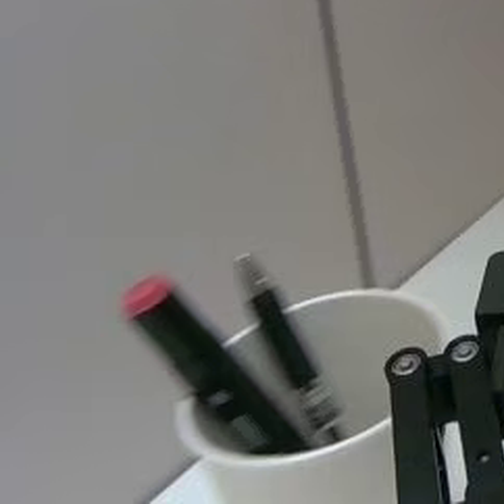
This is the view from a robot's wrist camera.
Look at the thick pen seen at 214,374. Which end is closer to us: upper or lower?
Upper

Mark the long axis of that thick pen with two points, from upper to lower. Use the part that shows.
137,283 and 291,464

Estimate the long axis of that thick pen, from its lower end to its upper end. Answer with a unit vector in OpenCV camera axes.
x=-0.53, y=-0.72, z=-0.45

